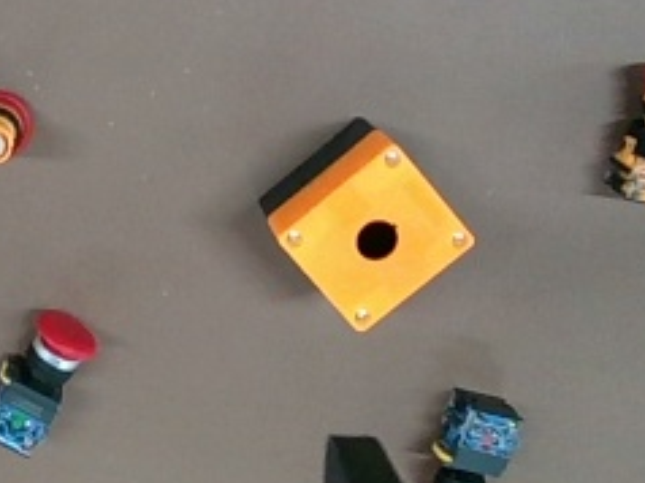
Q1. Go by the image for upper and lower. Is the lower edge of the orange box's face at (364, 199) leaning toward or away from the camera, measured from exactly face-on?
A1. away

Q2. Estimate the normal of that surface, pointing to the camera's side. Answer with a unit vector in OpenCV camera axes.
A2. (0.22, 0.33, -0.92)

